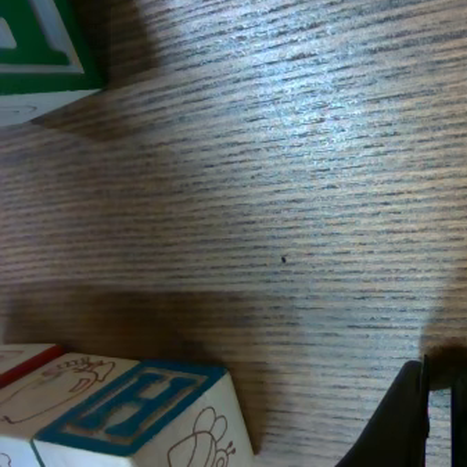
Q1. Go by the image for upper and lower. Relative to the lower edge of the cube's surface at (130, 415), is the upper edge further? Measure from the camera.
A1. Yes.

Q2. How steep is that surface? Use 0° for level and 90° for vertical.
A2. 89°.

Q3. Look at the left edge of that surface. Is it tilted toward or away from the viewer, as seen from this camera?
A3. Away from the viewer.

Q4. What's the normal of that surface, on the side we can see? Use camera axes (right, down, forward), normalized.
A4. (-0.23, -0.93, -0.28)

